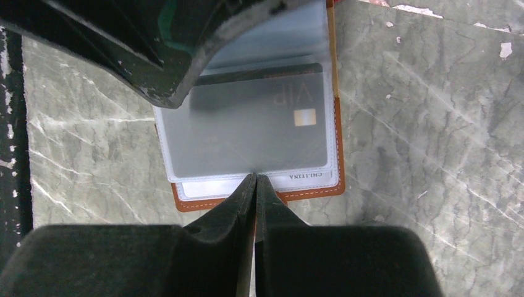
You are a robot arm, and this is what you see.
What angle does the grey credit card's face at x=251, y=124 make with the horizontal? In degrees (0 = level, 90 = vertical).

1°

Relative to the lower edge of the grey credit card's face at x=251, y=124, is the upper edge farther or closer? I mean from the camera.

closer

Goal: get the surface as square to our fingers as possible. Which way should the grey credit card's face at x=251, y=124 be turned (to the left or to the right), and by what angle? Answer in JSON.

{"turn": "right", "degrees": 2}

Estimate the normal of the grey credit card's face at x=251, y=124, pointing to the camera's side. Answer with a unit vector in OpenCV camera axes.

x=-0.06, y=0.30, z=-0.95

